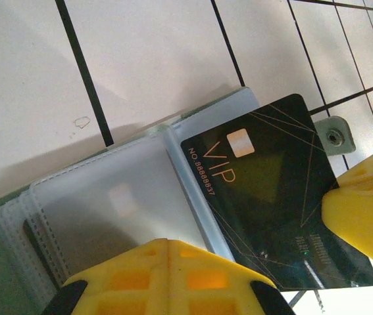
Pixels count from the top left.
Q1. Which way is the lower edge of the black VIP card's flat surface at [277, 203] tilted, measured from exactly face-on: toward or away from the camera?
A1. Away from the camera

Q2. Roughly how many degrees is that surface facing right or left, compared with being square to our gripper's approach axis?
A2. 22° left

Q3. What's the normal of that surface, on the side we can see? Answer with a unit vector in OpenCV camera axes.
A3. (-0.28, 0.22, -0.93)

